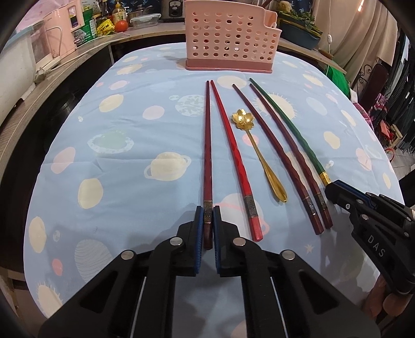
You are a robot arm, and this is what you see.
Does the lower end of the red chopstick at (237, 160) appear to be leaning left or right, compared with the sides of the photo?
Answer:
right
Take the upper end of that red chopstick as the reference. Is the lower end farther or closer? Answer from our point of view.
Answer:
closer
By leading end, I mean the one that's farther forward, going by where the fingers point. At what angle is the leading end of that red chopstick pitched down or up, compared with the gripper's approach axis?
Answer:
44° up
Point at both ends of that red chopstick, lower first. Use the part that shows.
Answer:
(258, 241) and (211, 80)
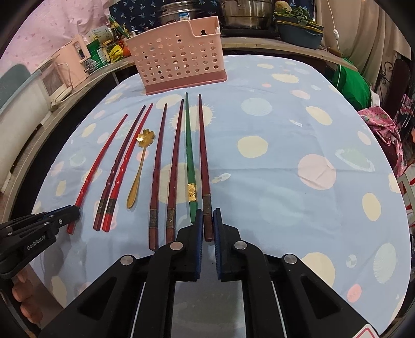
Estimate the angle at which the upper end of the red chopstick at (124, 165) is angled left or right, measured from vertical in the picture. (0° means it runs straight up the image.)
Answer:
20° right
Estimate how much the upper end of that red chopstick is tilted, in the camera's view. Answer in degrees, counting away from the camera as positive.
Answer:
37
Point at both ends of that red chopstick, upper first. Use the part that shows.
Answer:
(152, 103) and (105, 231)
